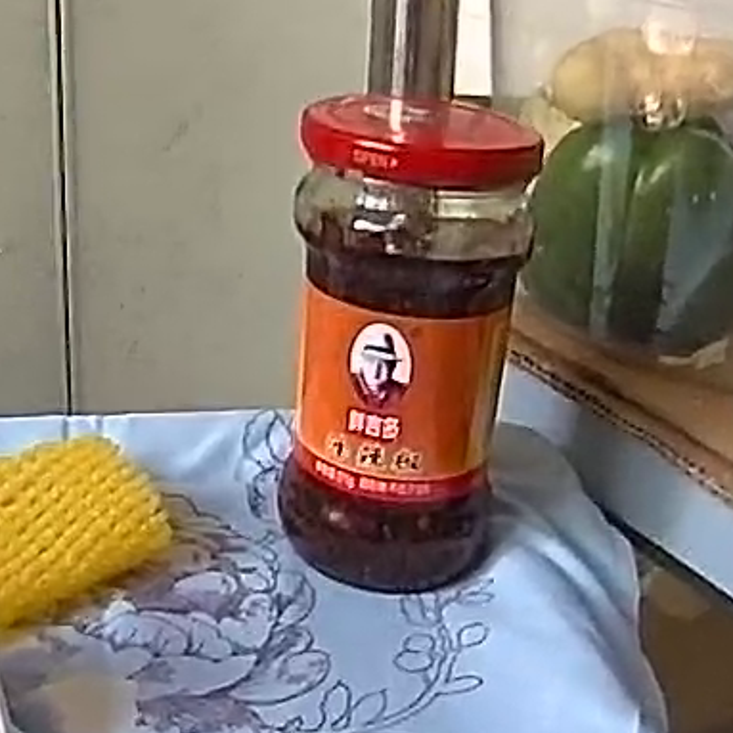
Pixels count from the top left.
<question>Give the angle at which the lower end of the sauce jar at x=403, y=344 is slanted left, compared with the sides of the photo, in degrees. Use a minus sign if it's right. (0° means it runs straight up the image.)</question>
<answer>5</answer>
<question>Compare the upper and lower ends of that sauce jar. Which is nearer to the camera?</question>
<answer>upper</answer>
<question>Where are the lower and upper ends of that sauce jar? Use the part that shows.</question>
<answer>x=376, y=590 and x=421, y=98</answer>
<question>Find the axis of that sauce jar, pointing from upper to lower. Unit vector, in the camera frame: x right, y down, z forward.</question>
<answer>x=-0.08, y=0.92, z=0.39</answer>
